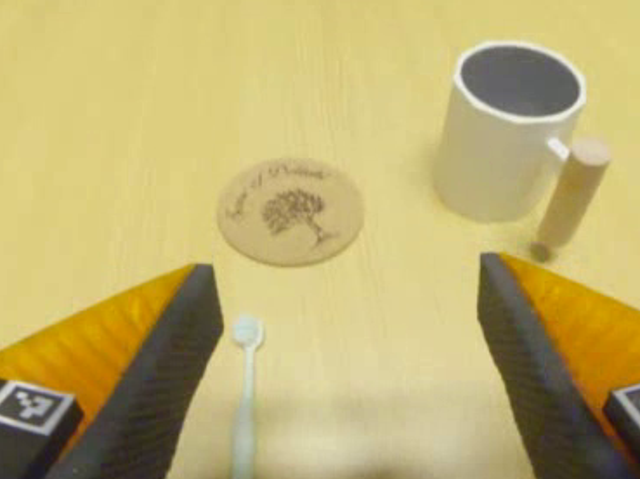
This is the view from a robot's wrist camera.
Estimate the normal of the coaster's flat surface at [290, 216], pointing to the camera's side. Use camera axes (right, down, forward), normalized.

x=0.00, y=-0.49, z=-0.87

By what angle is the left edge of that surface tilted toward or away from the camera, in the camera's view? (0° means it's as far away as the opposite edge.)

Away by 3 degrees

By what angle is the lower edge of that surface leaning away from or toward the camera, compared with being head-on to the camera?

Toward by 32 degrees

